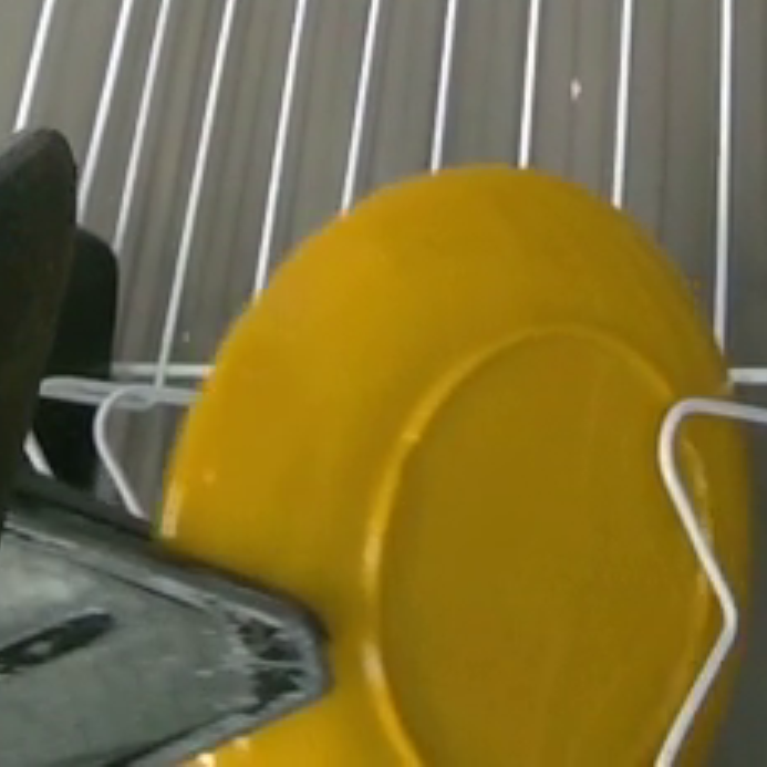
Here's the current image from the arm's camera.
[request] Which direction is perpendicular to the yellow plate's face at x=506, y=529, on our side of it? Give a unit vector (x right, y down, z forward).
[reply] (0.53, 0.06, -0.84)
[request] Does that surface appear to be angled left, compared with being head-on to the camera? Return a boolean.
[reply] false
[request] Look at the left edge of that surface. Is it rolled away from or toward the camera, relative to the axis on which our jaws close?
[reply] toward
